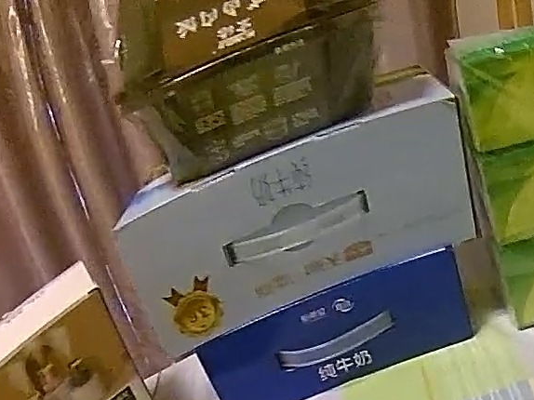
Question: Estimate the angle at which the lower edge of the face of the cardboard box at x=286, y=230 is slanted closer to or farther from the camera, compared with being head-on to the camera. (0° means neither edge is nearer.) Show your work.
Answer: Normal (right, down, forward): [-0.02, 0.29, -0.96]
Result: Farther by 19°

